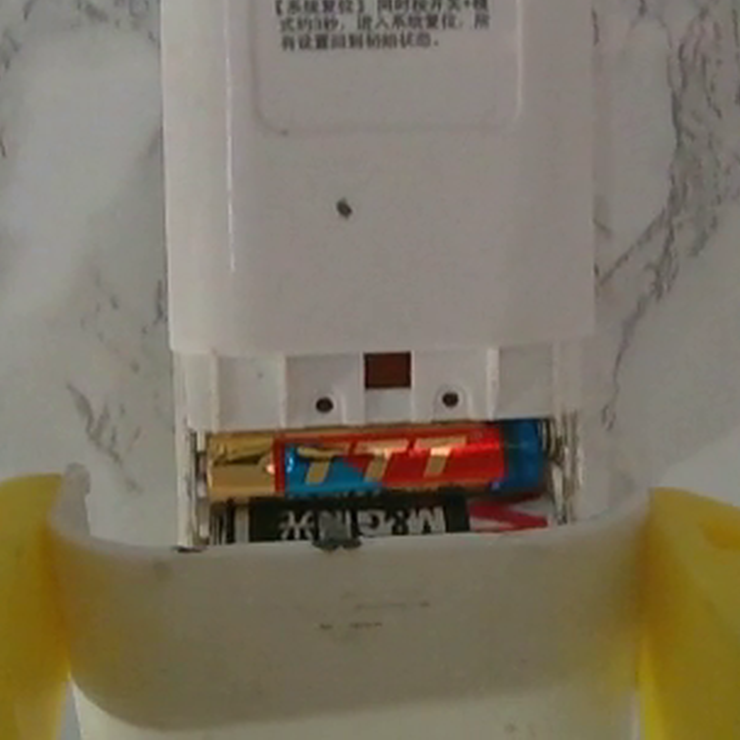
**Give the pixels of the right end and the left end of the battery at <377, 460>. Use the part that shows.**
<548, 455> and <208, 465>

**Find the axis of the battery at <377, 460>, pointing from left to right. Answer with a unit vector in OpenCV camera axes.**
[0.99, -0.02, 0.12]

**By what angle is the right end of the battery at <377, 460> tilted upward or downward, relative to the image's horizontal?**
2° up

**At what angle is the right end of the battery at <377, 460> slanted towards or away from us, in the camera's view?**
7° away

